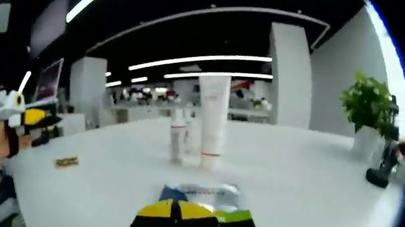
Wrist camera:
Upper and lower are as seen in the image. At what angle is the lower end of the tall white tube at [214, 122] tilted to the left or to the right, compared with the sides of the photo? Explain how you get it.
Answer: Ends: lower [209, 169]; upper [216, 75]
Result: 4° left
